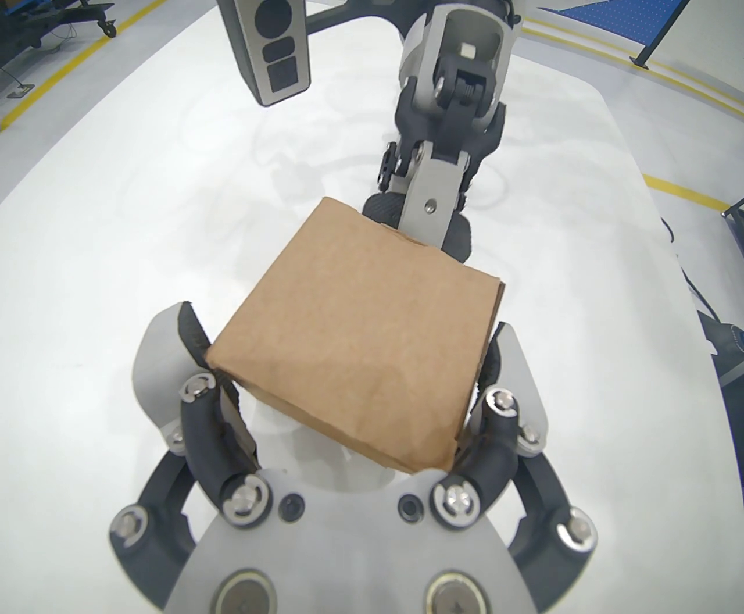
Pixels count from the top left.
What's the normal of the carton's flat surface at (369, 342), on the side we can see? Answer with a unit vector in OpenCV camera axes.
[0.21, -0.37, -0.90]
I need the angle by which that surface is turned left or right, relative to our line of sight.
right by 12 degrees
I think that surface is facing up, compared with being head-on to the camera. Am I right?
yep
